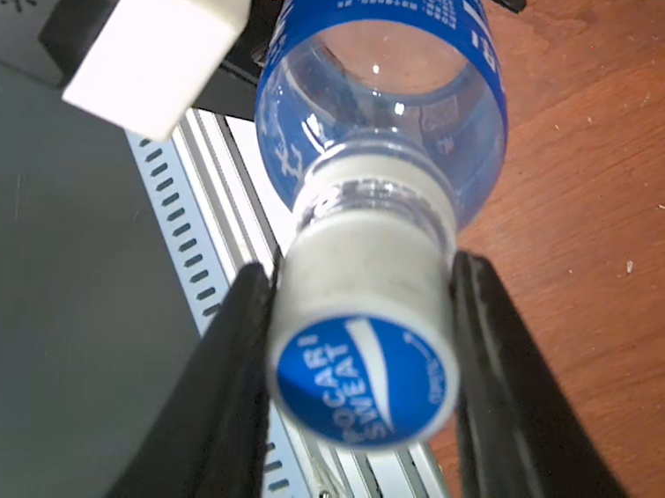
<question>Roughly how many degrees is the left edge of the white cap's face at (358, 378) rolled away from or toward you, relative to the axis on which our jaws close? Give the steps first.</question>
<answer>Normal (right, down, forward): (-0.12, 0.63, -0.77)
Line between the fingertips: (1.00, 0.02, -0.06)
Result: away by 3°</answer>
